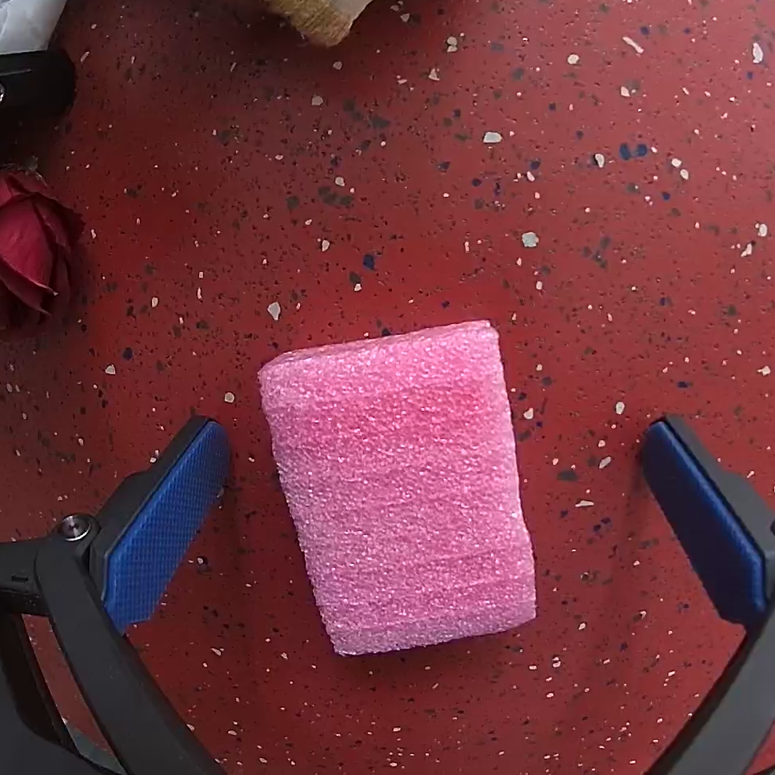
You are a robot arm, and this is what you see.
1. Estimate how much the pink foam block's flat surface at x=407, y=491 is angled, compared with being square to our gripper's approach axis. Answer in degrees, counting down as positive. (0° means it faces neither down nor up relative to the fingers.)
-17
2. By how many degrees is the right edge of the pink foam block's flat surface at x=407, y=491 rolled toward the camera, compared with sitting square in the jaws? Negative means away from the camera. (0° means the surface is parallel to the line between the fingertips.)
-1
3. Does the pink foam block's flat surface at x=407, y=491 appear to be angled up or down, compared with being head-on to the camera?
Down
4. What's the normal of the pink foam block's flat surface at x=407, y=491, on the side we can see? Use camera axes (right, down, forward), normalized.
(-0.07, 0.18, -0.98)
